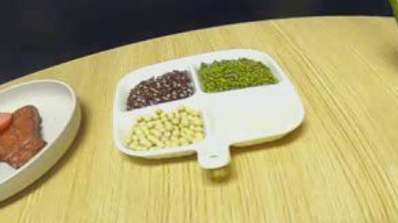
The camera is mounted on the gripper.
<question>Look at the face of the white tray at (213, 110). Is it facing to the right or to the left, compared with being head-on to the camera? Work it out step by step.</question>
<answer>Normal (right, down, forward): x=-0.29, y=-0.78, z=-0.55
Result: To the left.</answer>
